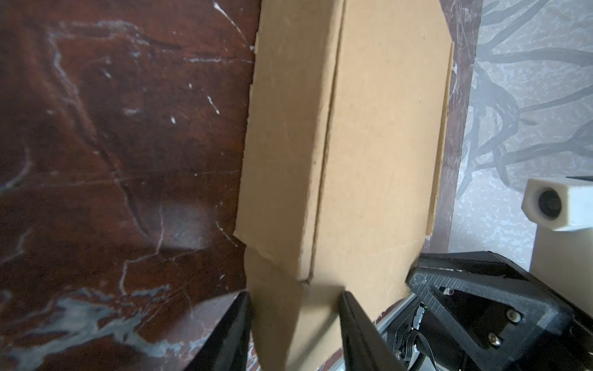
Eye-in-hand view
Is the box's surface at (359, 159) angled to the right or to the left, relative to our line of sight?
To the right.

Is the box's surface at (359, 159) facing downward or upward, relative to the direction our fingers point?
Upward.

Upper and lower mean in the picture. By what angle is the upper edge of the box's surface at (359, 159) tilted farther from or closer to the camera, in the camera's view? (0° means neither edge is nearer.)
Closer to the camera by 6 degrees.

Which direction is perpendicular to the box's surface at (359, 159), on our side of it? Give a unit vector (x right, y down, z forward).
[0.69, 0.12, -0.72]

